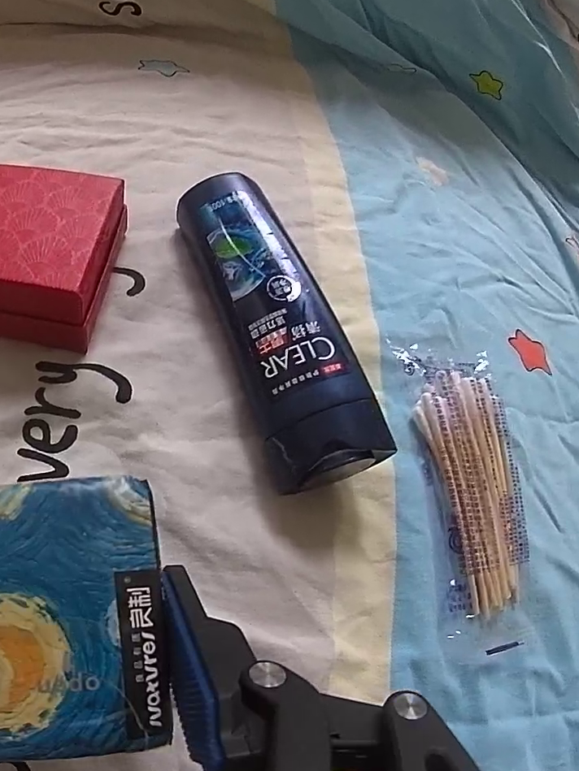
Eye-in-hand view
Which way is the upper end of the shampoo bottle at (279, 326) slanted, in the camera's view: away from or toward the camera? Away.
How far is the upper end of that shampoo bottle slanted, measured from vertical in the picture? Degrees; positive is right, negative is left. -24
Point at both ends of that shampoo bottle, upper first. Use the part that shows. (202, 180) and (338, 480)
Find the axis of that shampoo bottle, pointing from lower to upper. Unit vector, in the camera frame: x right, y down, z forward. (-0.34, -0.86, 0.38)
